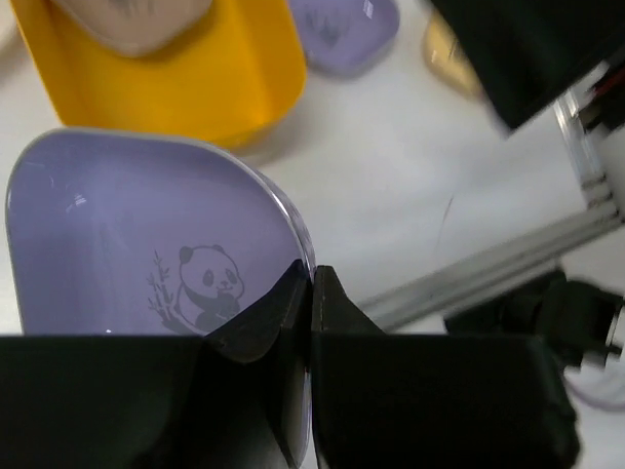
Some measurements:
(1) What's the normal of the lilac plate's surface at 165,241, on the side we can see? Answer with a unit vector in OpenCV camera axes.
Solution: (-0.18, 0.22, -0.96)
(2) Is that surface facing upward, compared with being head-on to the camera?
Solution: no
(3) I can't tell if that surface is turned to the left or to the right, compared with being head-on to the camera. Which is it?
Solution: left
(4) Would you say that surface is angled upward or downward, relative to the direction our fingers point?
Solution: up
